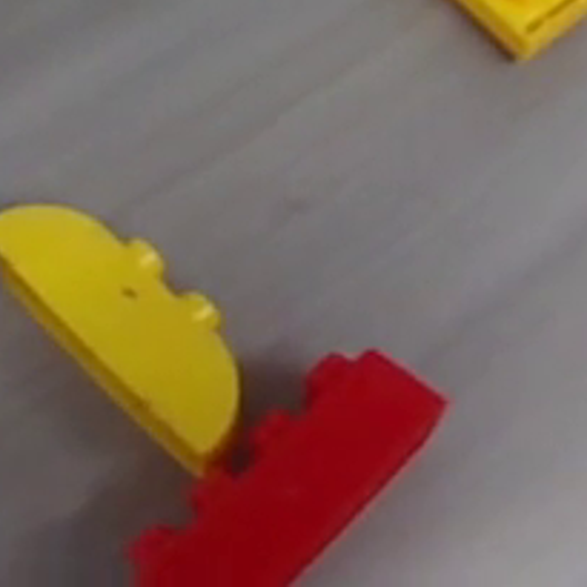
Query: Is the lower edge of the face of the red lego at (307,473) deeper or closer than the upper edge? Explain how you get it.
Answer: Normal (right, down, forward): x=0.04, y=-0.31, z=-0.95
Result: Closer.
